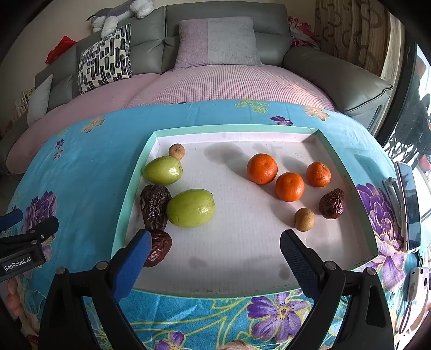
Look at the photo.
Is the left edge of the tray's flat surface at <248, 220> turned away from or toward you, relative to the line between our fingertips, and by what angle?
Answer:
3° away
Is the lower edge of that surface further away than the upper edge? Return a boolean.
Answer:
false
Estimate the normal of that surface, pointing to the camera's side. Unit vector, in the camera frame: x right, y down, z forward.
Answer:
[-0.05, -0.64, -0.77]
